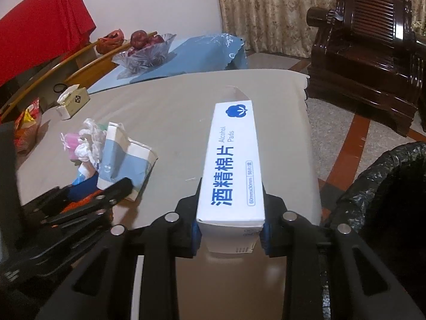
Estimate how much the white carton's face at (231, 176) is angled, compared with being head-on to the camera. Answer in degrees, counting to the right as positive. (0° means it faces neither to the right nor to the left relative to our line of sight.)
-10
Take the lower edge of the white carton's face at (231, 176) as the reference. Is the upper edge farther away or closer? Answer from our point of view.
Farther away.
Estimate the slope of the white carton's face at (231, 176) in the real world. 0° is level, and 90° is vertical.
2 degrees.
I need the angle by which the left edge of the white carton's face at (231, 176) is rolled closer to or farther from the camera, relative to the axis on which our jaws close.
Farther from the camera by 9 degrees.
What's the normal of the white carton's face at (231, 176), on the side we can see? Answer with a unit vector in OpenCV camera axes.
x=-0.21, y=-0.68, z=-0.70
